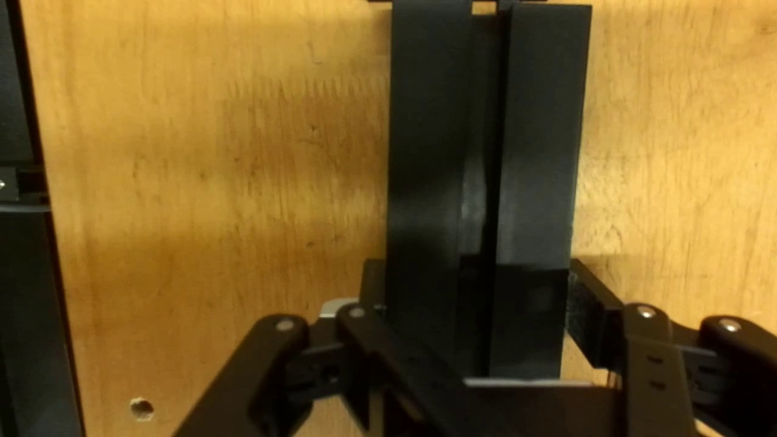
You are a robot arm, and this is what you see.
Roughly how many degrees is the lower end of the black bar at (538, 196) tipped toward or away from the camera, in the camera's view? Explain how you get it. Ends: lower (523, 381); upper (555, 0)
Axis, upper to lower (right, down, forward): [-0.03, 0.99, 0.16]
Result: away from the camera by 6°
